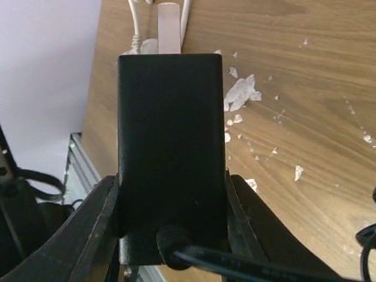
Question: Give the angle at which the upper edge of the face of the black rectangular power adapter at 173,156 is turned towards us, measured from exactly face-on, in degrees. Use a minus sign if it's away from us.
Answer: 4

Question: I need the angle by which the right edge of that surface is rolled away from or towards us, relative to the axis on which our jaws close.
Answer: Away by 4 degrees.

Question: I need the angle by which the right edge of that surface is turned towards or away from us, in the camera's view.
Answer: Away by 4 degrees.

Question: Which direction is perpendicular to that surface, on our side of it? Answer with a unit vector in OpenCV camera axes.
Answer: x=0.10, y=0.02, z=-0.99

